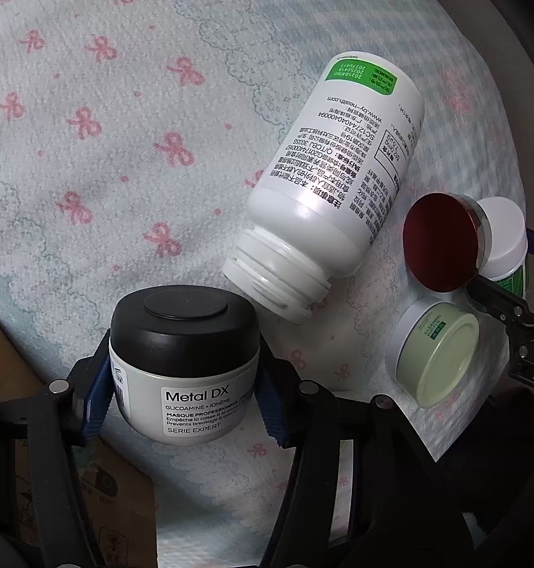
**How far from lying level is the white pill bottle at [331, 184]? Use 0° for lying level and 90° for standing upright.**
3°.

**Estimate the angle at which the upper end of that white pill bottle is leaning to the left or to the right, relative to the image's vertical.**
Right by 25°.

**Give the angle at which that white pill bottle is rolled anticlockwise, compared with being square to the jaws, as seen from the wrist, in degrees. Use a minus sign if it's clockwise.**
-26

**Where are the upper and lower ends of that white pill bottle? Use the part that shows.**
[379, 55] and [263, 308]

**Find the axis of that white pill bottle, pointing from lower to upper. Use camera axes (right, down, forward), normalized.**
(0.51, -0.85, -0.16)

